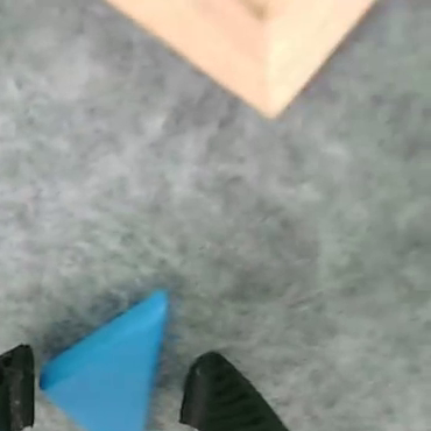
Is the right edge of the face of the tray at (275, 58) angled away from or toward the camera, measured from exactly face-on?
Away
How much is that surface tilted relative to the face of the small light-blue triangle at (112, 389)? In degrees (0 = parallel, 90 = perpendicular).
10°
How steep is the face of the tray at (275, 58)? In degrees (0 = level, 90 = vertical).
7°
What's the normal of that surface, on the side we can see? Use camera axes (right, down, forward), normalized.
[0.09, 0.33, -0.94]
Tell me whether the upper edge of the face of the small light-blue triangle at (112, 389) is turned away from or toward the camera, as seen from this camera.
Toward
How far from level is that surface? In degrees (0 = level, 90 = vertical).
4°
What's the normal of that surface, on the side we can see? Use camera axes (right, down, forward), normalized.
[0.17, 0.47, -0.87]
